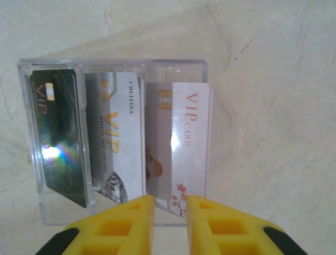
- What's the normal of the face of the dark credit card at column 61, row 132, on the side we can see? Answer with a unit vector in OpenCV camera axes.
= [-0.54, 0.19, -0.82]
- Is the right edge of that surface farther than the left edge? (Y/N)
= N
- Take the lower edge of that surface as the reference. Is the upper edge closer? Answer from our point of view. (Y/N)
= Y
